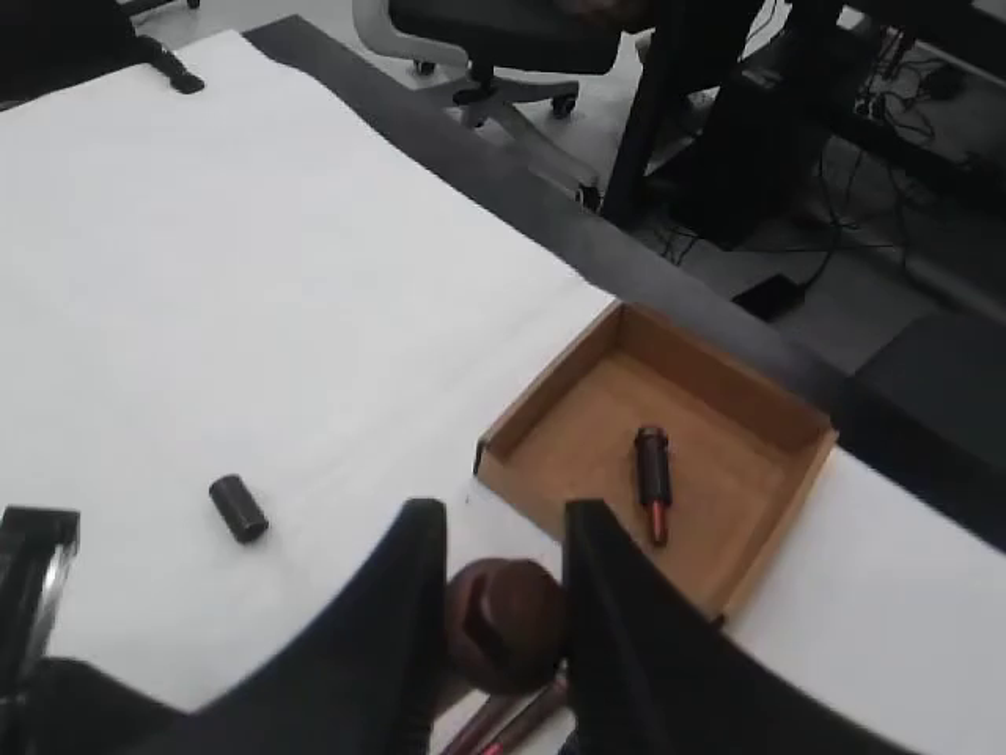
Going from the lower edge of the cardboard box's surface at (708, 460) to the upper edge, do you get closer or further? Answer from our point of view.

further

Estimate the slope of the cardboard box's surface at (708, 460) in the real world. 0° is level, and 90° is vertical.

0°

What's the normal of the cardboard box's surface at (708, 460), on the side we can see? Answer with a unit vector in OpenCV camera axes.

[0.15, -0.61, -0.78]

